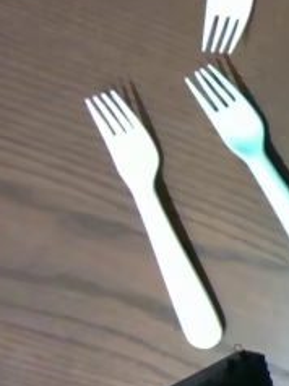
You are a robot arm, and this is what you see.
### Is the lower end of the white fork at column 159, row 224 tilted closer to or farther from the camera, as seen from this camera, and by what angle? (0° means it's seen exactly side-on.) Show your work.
Ends: lower column 206, row 349; upper column 110, row 91
Axis, upper to lower (right, down, forward): [0.29, 0.95, -0.09]
Result: 2 deg closer to the camera

